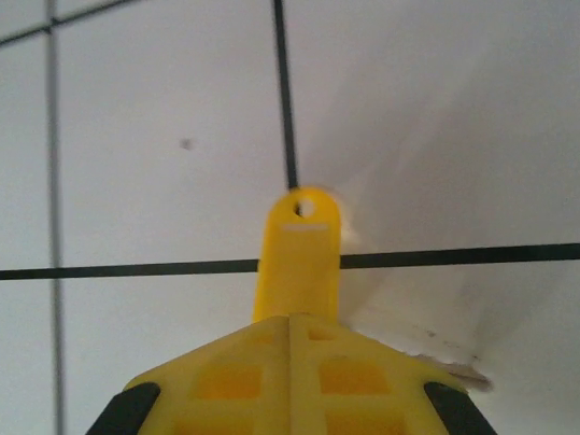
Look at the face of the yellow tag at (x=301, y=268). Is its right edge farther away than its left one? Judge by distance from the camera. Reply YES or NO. NO
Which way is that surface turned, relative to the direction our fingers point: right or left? left
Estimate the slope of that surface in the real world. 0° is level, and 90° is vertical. 16 deg
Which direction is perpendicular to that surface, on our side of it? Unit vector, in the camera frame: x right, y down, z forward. [-0.19, -0.21, -0.96]
